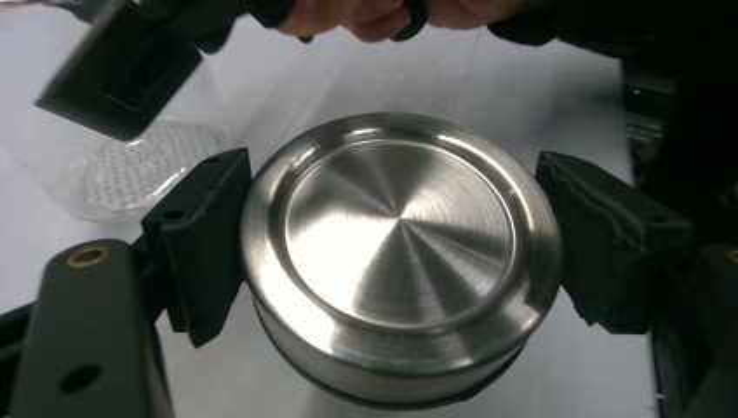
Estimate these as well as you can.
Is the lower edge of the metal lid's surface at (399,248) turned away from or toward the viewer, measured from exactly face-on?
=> Toward
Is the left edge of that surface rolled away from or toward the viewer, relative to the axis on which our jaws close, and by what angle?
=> 1° toward
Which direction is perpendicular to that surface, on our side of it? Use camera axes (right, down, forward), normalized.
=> [0.03, -0.55, -0.84]
